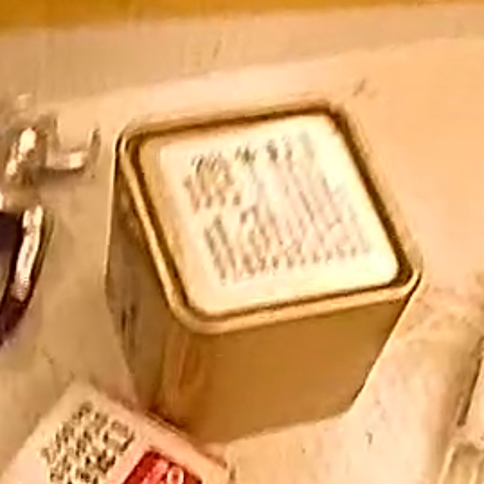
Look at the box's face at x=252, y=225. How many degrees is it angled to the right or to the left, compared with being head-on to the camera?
7 degrees right
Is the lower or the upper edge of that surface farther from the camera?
upper
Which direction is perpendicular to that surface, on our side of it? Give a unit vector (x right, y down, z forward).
(0.09, -0.55, -0.83)
